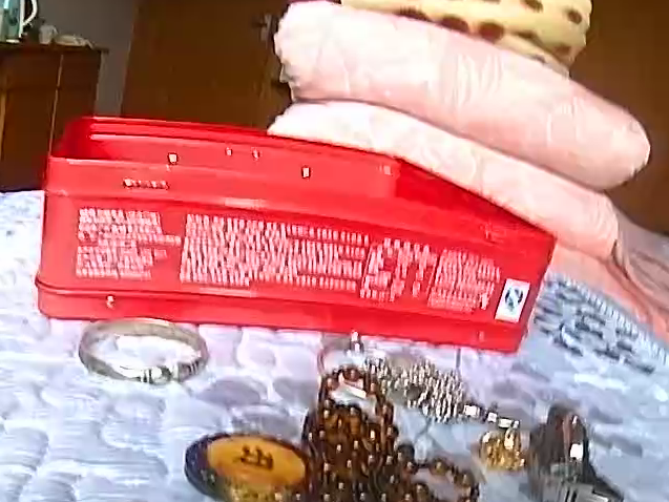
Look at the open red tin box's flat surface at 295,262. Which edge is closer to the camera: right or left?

left

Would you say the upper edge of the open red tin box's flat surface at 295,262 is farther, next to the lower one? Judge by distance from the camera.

nope

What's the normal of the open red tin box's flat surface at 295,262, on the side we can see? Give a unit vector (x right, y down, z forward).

(0.30, 0.30, -0.91)

